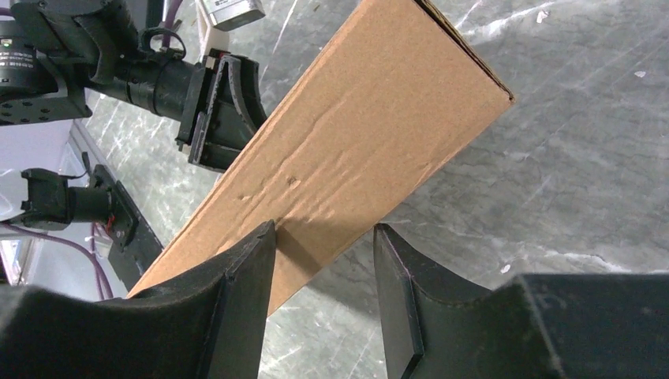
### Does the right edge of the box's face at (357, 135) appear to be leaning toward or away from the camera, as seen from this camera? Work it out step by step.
Normal (right, down, forward): (-0.25, 0.35, -0.90)
Result: toward the camera

